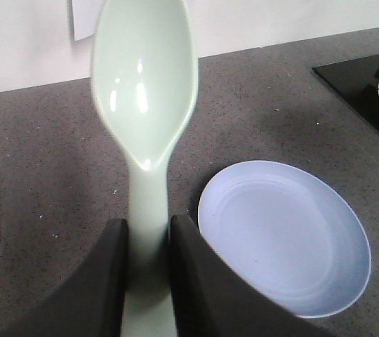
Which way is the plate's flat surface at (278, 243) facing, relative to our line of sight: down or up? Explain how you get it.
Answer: Normal (right, down, forward): [0.20, -0.59, -0.78]
Result: up
